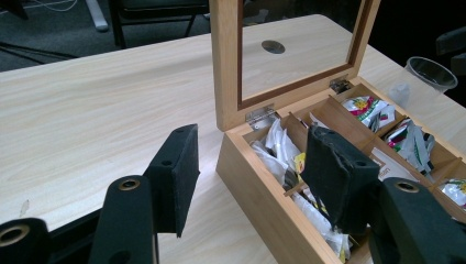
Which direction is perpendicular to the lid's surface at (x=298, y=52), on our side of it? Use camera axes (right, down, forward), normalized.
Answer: [0.57, 0.42, -0.71]
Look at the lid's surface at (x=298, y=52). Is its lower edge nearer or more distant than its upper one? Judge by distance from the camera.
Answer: more distant
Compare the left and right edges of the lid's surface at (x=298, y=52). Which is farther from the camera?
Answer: right
